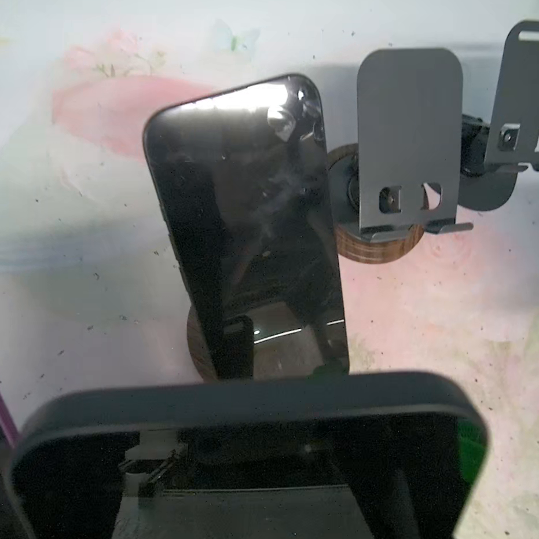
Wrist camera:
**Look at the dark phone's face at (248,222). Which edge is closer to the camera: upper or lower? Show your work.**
Normal (right, down, forward): (0.24, 0.36, -0.90)
Result: upper

